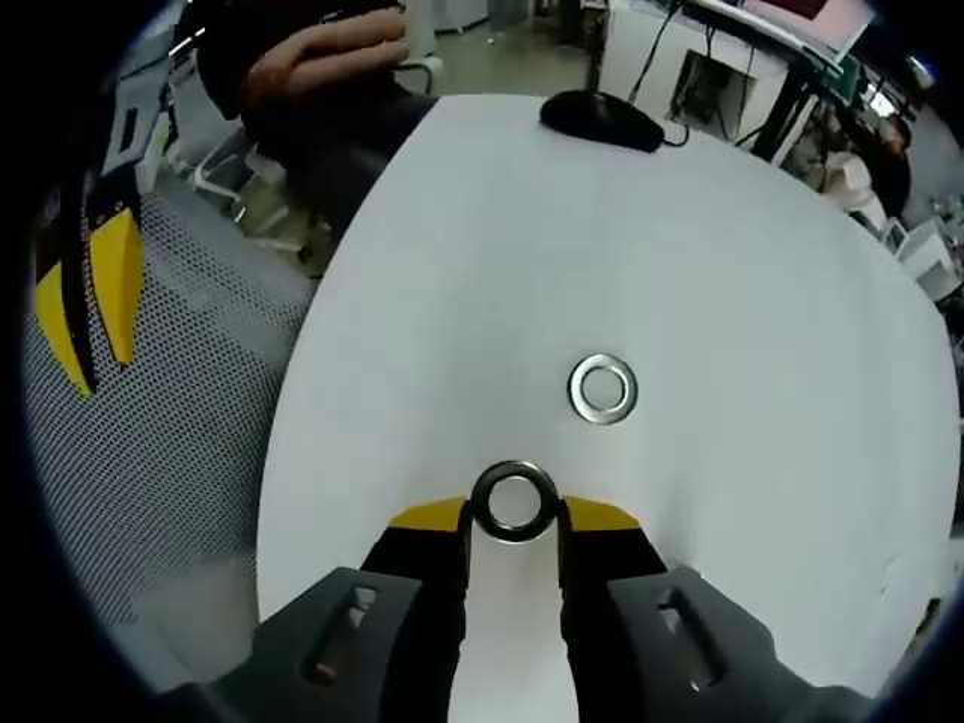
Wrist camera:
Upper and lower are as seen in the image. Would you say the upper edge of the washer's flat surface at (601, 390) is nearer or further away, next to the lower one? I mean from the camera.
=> further away
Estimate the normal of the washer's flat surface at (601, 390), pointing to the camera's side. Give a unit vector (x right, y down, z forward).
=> (-0.11, -0.31, -0.95)
